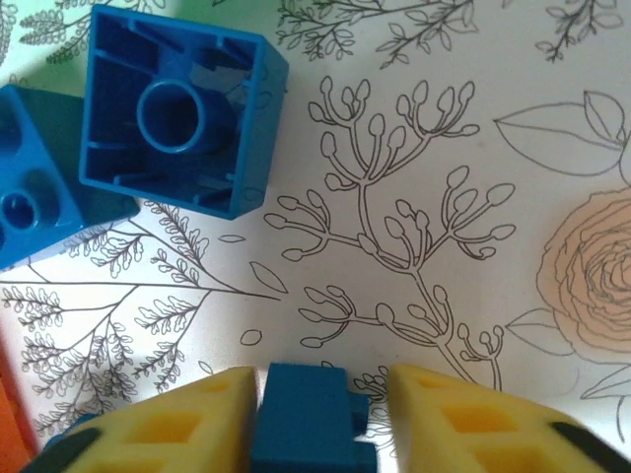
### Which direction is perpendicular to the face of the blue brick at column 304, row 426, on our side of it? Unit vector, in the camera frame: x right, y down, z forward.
x=0.02, y=-0.96, z=-0.27

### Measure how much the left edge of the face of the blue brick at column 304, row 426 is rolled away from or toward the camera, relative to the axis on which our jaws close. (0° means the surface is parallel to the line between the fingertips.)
Toward by 2 degrees

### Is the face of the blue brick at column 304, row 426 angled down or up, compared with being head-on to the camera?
Up

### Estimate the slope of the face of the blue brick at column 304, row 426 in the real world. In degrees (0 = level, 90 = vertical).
87 degrees

